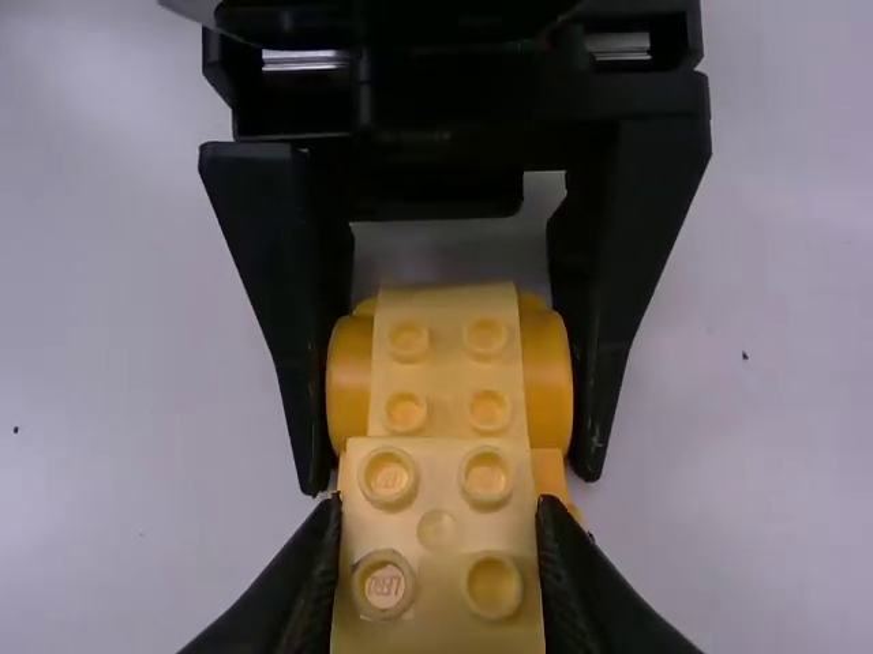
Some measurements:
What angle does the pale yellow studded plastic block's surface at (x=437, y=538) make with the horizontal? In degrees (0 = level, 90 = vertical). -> 3 degrees
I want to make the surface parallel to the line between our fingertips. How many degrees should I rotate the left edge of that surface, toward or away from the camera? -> turn it 1 degree toward the camera
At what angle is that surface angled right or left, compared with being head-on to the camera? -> 2 degrees left
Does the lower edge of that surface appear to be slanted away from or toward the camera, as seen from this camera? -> toward
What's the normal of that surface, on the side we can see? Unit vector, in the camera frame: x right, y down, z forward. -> x=-0.03, y=-0.50, z=-0.86
